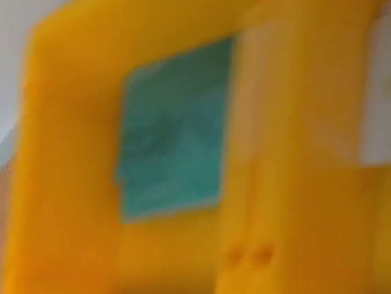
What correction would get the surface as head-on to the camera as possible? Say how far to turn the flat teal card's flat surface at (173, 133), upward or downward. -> turn it down by 19 degrees
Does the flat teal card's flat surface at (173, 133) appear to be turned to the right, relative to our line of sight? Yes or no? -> no
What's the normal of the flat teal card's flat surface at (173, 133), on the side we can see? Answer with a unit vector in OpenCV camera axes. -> [-0.50, -0.27, -0.83]
